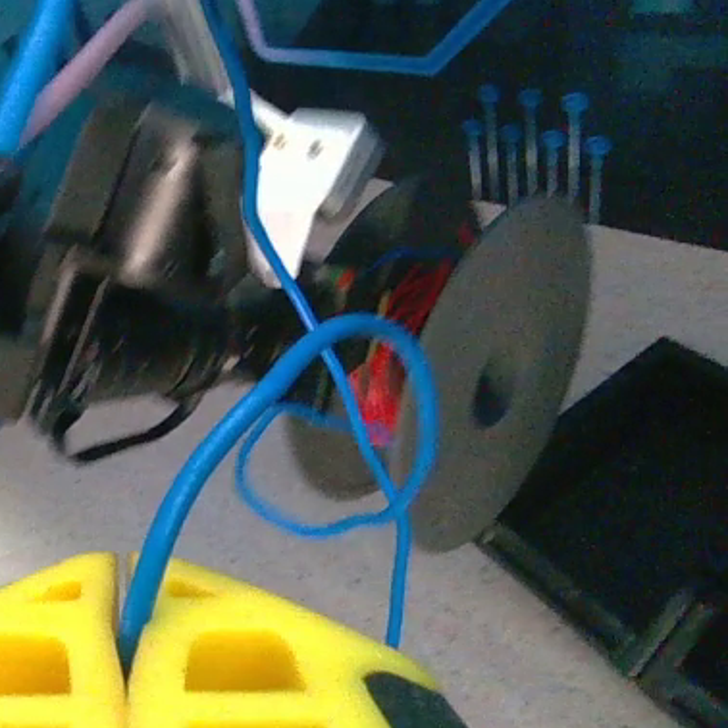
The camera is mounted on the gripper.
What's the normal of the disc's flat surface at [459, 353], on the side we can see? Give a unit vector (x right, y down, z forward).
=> x=0.79, y=0.33, z=-0.52
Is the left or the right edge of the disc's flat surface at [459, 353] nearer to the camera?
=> Left.
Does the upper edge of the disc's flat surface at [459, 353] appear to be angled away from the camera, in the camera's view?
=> Nope.
